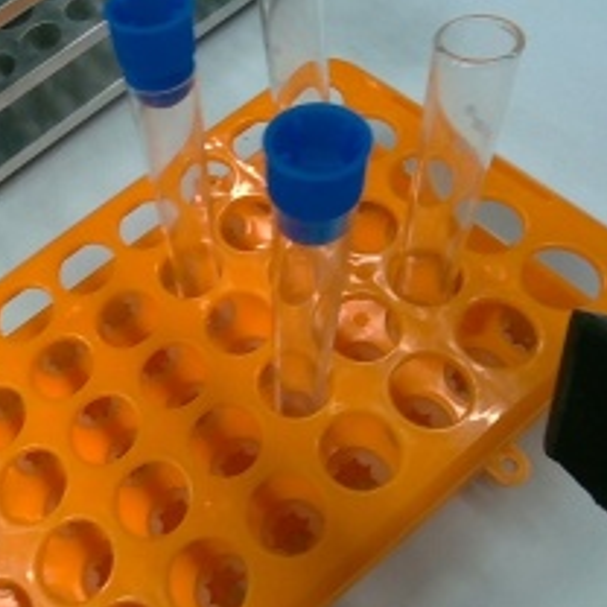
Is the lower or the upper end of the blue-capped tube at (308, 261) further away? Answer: lower
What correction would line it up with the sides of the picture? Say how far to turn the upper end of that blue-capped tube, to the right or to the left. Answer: turn it 3 degrees left
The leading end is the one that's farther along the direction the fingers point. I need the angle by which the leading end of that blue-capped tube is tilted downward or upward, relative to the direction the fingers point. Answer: 52 degrees down
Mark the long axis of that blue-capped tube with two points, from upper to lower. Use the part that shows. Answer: (315, 103) and (300, 417)
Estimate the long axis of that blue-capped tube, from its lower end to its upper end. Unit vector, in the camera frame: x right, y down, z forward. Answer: (0.02, -0.53, -0.85)
